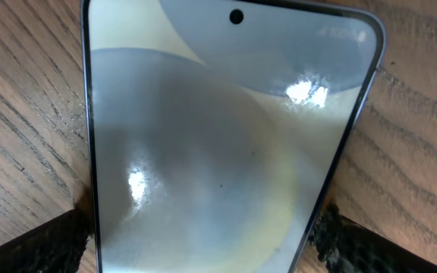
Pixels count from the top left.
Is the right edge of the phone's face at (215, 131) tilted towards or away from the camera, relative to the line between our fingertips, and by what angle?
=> 0 degrees
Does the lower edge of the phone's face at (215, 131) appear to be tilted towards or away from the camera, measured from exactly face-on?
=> away
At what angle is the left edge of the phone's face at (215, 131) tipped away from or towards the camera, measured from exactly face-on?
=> 2 degrees towards
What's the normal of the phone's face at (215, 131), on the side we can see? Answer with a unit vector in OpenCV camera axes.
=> x=0.04, y=0.40, z=-0.92
